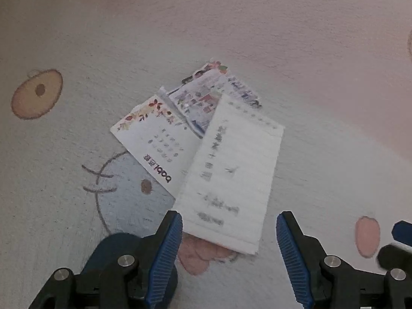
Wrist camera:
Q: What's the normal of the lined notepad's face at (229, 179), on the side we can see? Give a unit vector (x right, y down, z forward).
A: x=0.32, y=-0.33, z=-0.89
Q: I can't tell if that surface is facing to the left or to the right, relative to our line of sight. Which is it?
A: To the right
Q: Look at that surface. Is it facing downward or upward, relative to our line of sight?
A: Upward
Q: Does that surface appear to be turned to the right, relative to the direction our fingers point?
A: Yes
